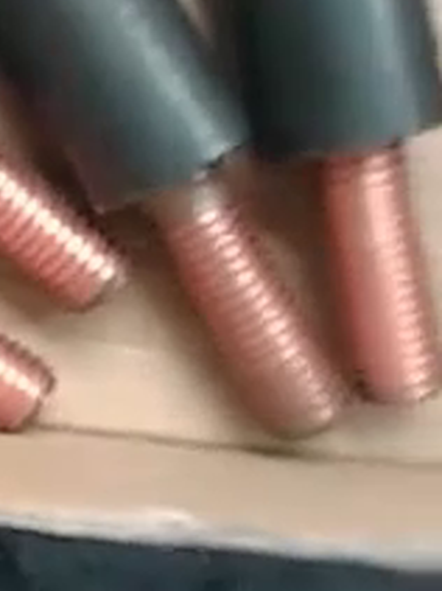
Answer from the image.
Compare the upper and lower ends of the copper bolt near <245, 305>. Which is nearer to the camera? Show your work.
Ends: lower <312, 433>; upper <181, 184>
Axis, upper to lower (right, down, forward): (0.40, 0.87, 0.28)
Result: upper
